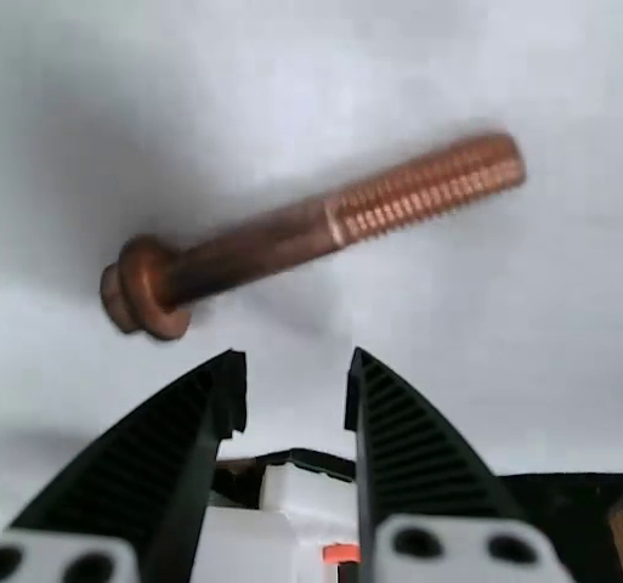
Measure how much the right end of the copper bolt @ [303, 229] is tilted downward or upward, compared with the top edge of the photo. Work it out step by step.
Ends: right [519, 146]; left [103, 306]
Result: 21° up
